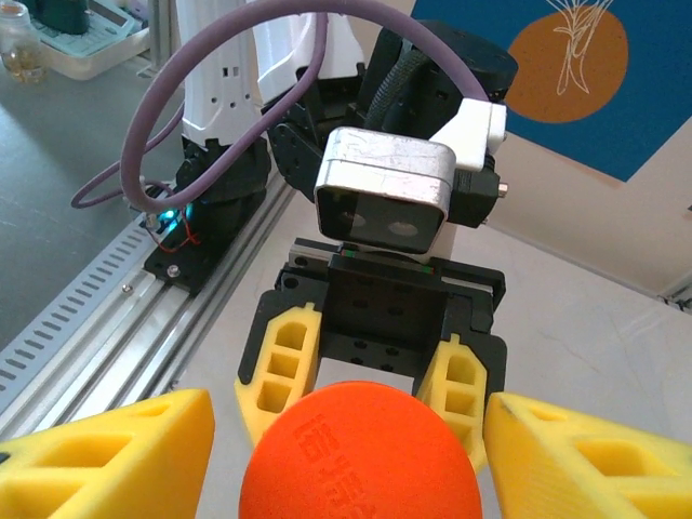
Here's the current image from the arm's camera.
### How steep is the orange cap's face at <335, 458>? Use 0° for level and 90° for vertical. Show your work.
Normal (right, down, forward): (-0.05, -0.36, -0.93)
Up: (0.28, -0.62, -0.73)
Result: 27 degrees

